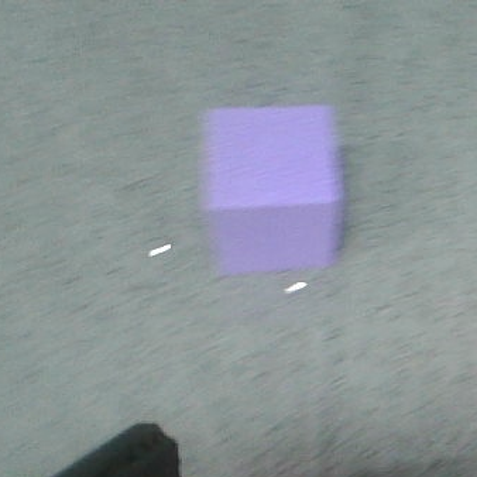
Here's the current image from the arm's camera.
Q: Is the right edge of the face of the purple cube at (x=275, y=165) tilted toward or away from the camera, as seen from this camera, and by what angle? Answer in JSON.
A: {"direction": "toward", "degrees": 3}
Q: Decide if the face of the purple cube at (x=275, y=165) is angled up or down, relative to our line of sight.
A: up
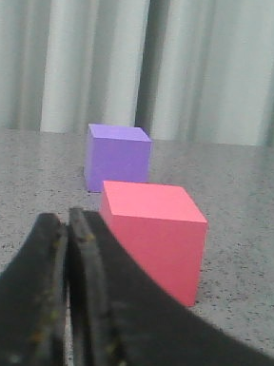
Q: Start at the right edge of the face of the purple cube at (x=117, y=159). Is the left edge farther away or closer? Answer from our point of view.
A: closer
